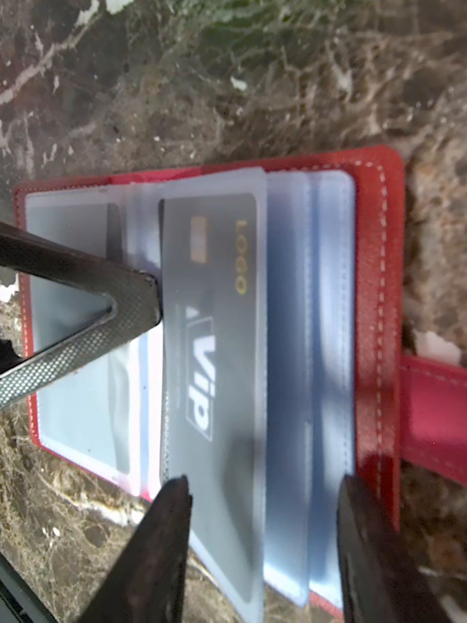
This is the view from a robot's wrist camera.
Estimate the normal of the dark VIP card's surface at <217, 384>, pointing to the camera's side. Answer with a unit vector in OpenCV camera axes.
(-0.75, 0.09, -0.65)
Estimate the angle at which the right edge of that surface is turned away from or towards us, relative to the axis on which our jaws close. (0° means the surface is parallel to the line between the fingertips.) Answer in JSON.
{"direction": "towards", "degrees": 46}
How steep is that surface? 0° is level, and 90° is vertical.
10 degrees.
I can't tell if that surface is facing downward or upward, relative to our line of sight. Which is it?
Down.
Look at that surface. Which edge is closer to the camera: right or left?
The right edge.
